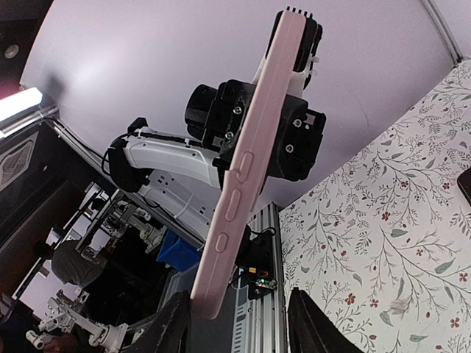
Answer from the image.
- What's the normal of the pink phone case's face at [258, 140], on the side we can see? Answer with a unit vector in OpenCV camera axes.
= [0.15, -0.07, -0.99]
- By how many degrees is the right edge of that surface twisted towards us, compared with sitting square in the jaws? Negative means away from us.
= -10
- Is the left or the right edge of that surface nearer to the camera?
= The left edge.
